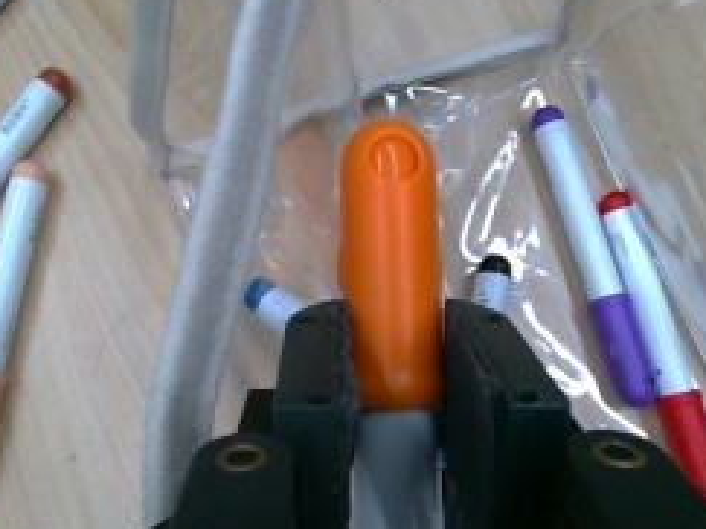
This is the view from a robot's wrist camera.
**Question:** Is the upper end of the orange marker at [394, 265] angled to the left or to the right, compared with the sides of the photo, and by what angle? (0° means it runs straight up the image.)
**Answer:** Left by 3 degrees.

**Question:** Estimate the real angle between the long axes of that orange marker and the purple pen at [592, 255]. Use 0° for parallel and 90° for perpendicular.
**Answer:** 12 degrees.

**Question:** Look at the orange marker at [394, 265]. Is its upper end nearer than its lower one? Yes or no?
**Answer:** No.

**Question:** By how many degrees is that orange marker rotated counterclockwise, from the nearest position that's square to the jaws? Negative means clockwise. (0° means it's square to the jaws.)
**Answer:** 3

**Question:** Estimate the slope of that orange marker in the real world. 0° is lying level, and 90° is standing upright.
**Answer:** 2 degrees.

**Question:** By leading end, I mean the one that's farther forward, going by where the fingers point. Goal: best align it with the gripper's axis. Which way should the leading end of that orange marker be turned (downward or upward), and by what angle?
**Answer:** Turn it down by 59 degrees.

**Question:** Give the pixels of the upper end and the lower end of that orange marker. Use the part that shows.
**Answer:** [386, 120] and [401, 406]

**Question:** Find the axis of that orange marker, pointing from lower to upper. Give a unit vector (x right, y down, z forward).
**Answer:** x=-0.04, y=-0.96, z=0.29

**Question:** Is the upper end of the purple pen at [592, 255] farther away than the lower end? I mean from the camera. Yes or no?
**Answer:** Yes.

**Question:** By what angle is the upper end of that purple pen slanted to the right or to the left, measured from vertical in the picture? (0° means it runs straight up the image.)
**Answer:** Left by 18 degrees.

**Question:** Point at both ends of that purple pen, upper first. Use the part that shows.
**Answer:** [543, 107] and [642, 406]

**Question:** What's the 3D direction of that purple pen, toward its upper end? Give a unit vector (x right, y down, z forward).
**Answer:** x=-0.24, y=-0.94, z=0.24

